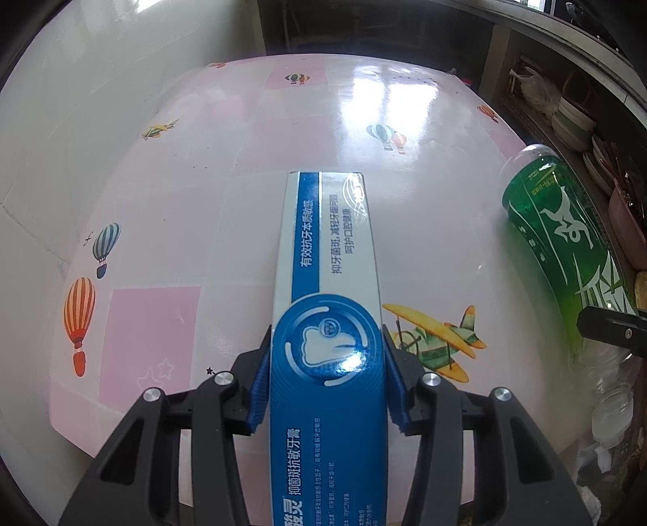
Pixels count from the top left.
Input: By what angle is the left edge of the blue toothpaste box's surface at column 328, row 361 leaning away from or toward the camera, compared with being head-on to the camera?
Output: 0°
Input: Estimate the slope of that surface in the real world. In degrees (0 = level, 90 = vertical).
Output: 6°
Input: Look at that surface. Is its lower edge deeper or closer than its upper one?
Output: closer
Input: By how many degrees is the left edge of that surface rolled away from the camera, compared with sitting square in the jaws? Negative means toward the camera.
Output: 2
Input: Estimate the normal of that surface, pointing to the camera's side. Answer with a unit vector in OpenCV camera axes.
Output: [-0.01, -0.55, -0.83]
